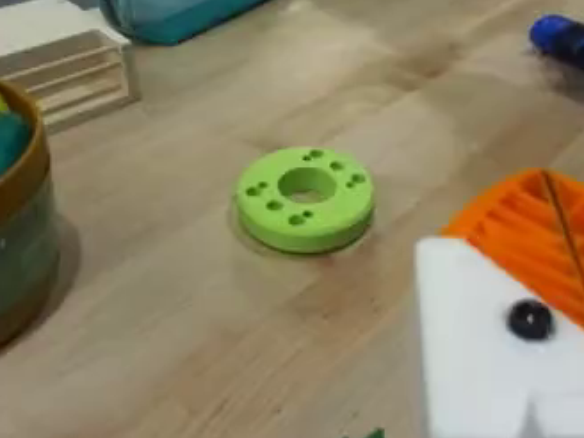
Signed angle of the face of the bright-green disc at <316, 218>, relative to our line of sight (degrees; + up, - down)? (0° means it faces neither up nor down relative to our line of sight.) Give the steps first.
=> Normal (right, down, forward): (-0.01, -0.74, -0.67)
Result: 48
